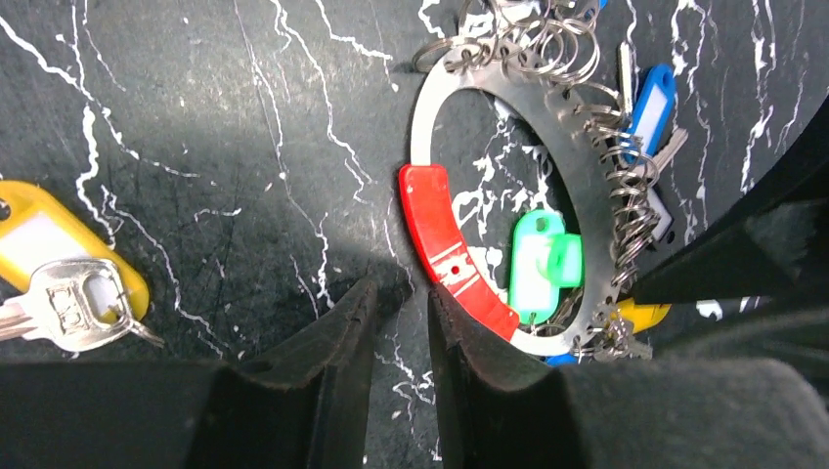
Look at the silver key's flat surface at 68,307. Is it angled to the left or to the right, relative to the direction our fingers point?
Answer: Right
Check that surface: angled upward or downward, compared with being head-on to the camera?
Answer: Down
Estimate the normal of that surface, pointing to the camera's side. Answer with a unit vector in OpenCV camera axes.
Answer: [0.40, 0.19, -0.90]
